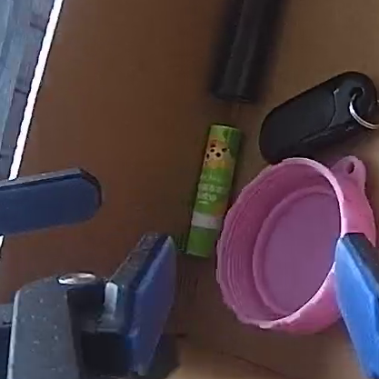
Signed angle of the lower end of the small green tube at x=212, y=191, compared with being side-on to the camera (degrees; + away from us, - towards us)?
-2
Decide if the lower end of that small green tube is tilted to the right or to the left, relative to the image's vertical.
To the left
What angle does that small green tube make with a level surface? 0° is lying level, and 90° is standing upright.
1 degree
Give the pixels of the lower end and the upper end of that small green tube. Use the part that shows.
x=197, y=258 and x=228, y=124
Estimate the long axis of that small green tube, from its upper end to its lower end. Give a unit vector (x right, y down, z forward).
[-0.23, 0.97, -0.02]
